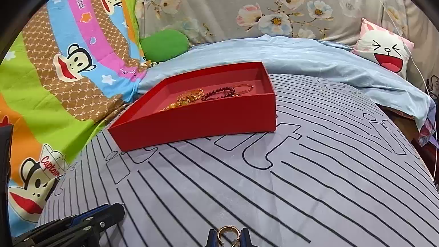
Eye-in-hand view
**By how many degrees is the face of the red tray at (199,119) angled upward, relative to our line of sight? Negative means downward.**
-33

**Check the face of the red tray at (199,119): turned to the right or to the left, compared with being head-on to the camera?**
To the left.

